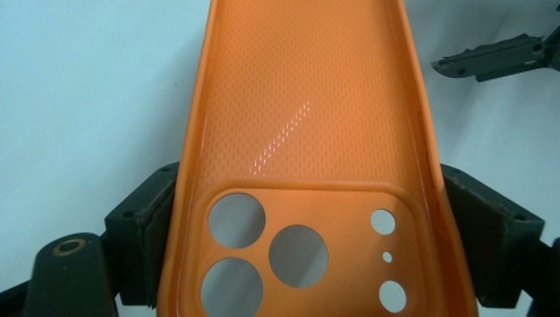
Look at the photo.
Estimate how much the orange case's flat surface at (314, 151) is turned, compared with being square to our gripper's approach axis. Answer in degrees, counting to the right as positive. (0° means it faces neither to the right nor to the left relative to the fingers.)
2
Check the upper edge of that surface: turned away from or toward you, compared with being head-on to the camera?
away
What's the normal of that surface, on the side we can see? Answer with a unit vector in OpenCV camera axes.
x=0.03, y=-0.40, z=-0.92
